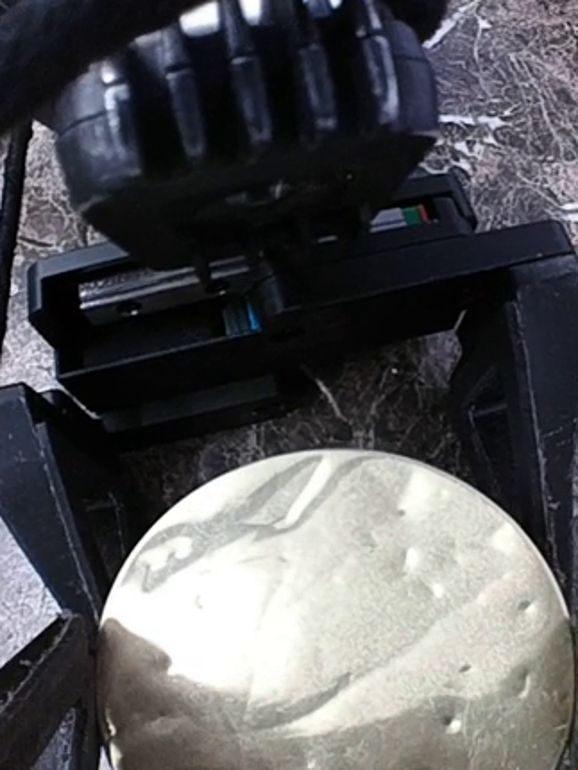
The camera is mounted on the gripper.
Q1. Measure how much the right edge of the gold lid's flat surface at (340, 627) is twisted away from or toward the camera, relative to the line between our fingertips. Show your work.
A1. Normal (right, down, forward): (-0.08, -0.42, -0.90)
Line between the fingertips: (1.00, 0.00, -0.08)
Result: Toward the camera by 1°.

